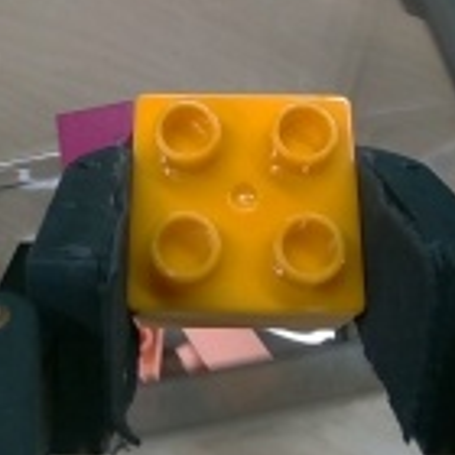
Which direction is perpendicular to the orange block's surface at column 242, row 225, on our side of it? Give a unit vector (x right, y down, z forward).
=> (0.01, -0.27, -0.96)
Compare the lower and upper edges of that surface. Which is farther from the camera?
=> upper
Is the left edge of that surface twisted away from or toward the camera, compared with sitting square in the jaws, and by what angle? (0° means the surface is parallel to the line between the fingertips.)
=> 4° away
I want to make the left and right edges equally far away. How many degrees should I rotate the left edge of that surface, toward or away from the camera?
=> turn it 1° away from the camera
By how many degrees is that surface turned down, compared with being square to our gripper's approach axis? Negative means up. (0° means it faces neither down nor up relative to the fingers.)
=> -39
